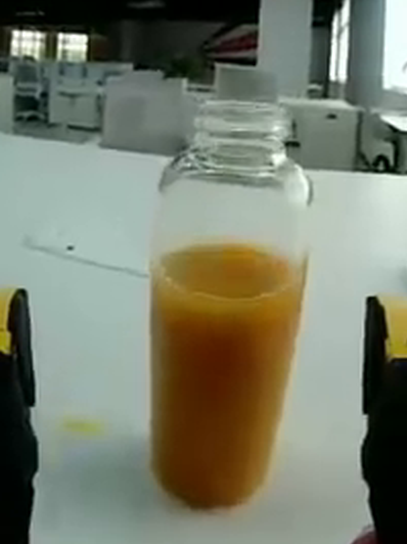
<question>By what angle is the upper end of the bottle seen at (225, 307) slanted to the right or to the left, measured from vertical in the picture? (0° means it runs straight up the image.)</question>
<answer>6° right.</answer>
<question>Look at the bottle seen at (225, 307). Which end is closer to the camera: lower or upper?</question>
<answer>Upper.</answer>
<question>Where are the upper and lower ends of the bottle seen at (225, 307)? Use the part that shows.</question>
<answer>(244, 101) and (201, 507)</answer>
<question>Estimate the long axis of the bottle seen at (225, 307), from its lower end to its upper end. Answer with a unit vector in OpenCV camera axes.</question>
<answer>(0.07, -0.92, -0.38)</answer>
